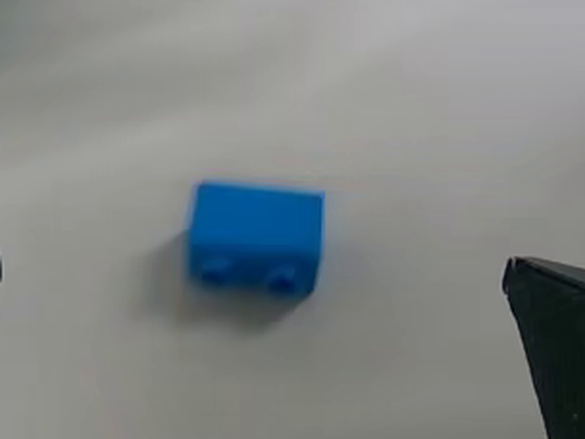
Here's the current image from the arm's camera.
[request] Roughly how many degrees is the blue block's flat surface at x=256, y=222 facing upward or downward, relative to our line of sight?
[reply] 41 degrees upward.
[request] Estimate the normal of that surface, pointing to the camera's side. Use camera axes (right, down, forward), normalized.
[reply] [-0.01, -0.65, -0.76]
